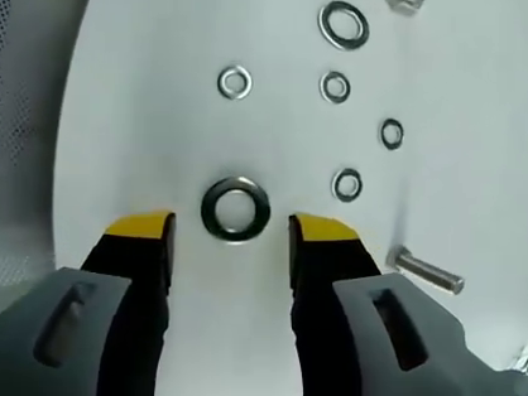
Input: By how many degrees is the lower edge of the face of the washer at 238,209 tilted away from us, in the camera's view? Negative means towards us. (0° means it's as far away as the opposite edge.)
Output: 10
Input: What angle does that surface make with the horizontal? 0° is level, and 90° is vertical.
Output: 0°
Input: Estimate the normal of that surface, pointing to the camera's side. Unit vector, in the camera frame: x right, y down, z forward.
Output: x=0.10, y=0.13, z=-0.99
